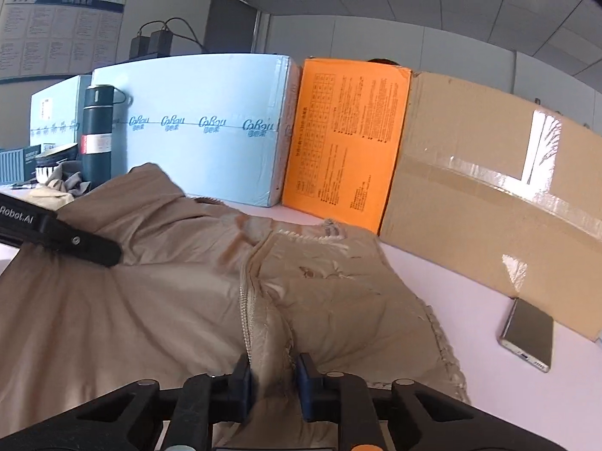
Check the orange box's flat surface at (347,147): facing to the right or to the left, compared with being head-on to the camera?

To the left

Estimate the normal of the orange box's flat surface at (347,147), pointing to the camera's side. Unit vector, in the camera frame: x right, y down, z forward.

x=-0.56, y=0.14, z=-0.82

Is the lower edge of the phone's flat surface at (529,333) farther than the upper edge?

No

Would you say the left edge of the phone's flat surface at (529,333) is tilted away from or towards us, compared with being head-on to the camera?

Towards us

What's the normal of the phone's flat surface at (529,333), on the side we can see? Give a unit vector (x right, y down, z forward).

x=0.16, y=-0.94, z=-0.31

